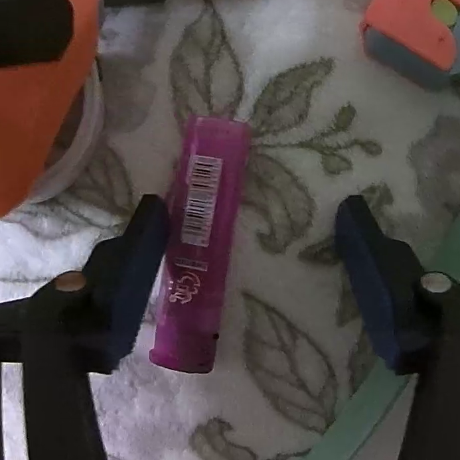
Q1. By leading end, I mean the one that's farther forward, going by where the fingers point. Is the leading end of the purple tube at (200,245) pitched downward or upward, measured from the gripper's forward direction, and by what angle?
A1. 59 degrees upward

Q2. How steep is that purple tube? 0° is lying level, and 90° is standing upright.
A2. 2 degrees

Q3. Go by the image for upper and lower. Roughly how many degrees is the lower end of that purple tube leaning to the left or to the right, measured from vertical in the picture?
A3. 8 degrees to the left

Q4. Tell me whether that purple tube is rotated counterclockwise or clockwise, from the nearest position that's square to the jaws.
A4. clockwise

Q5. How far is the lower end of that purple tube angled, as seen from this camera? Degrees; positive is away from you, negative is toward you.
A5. 6

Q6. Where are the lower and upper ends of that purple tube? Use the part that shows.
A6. (184,372) and (219,116)

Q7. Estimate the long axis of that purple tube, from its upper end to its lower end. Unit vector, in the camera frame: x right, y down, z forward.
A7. (-0.13, 0.99, 0.04)

